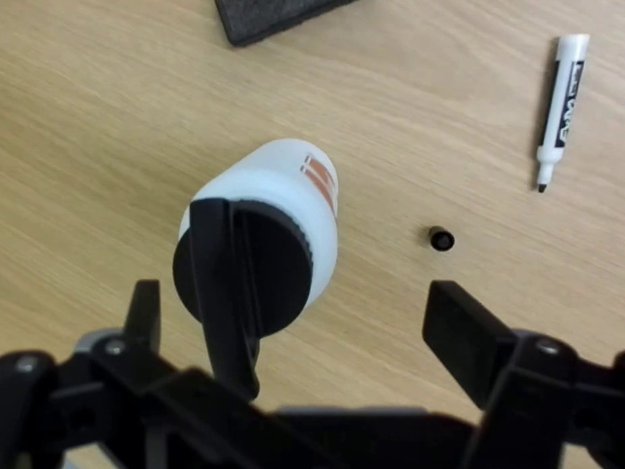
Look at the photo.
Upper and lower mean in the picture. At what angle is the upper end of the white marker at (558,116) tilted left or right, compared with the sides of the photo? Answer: right by 12 degrees
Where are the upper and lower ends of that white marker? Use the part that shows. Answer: (576,34) and (542,192)
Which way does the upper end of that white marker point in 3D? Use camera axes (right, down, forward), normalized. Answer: [0.06, -0.95, -0.29]
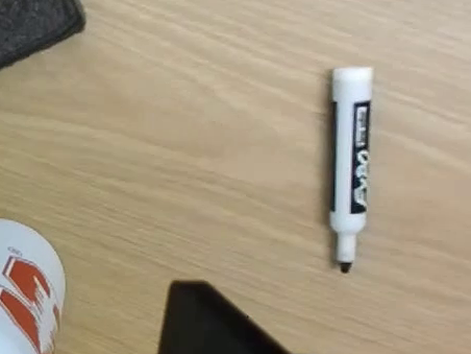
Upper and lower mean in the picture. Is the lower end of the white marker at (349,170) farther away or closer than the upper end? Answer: farther away
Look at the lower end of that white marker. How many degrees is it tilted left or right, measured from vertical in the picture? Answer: left by 2 degrees
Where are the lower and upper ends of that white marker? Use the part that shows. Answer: (345,272) and (354,67)
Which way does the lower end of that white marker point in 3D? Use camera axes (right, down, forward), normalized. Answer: [0.01, 0.98, 0.20]
